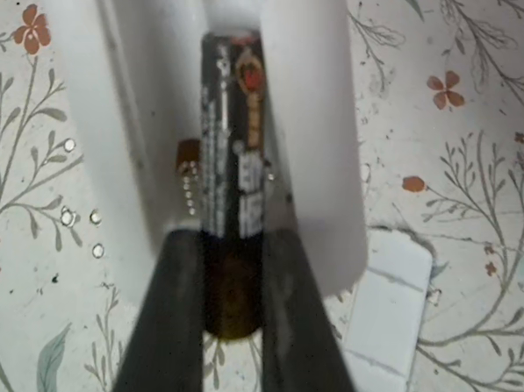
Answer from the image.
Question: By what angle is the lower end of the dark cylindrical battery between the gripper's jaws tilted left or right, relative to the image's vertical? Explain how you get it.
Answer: Ends: lower 234,339; upper 230,33
Result: 1 deg right

